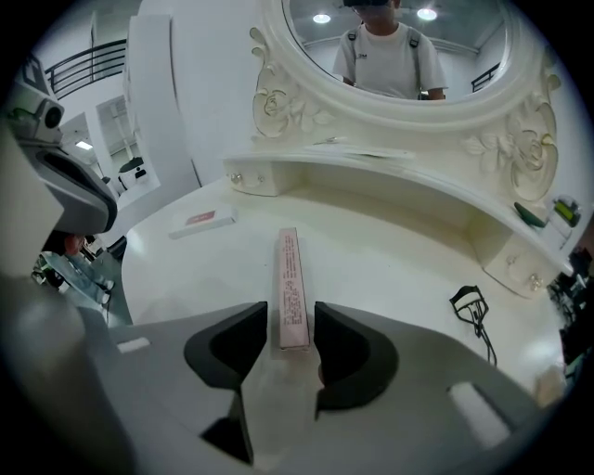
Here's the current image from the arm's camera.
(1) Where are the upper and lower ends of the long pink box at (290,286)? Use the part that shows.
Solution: (286,228) and (295,349)
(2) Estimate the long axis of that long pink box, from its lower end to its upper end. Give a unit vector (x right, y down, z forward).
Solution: (-0.09, -0.64, 0.76)
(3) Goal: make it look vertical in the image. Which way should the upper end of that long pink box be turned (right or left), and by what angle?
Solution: Turn it 4° right
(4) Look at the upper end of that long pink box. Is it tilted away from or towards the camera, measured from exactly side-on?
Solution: Away
